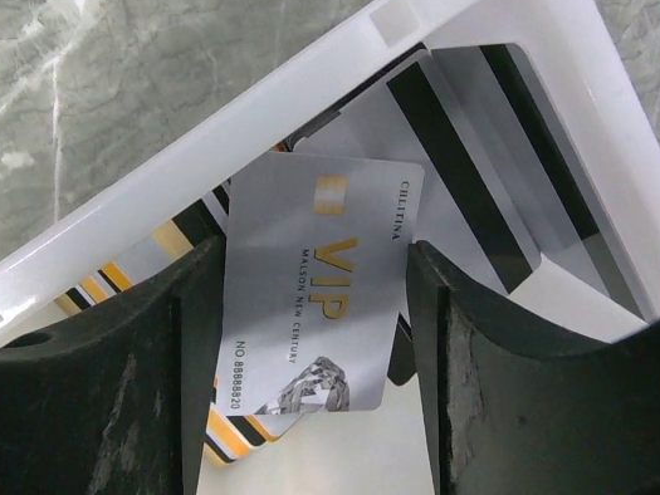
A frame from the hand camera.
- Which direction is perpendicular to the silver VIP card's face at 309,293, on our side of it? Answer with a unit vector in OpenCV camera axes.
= (0.14, 0.36, -0.92)
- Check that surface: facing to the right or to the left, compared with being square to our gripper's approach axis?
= Right
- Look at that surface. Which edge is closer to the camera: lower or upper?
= Upper
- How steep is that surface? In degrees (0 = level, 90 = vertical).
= 3 deg
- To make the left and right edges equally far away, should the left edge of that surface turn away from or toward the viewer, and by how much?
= Turn it 6 deg away from the viewer
